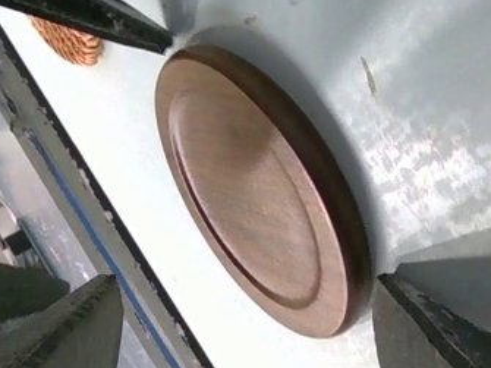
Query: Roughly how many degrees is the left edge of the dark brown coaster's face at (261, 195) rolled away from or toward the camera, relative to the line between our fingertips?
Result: away by 51°
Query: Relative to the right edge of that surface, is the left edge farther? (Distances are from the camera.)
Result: yes
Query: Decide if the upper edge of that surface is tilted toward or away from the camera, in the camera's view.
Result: toward
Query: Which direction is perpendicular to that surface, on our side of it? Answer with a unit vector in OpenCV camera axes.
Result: x=-0.79, y=0.43, z=-0.45
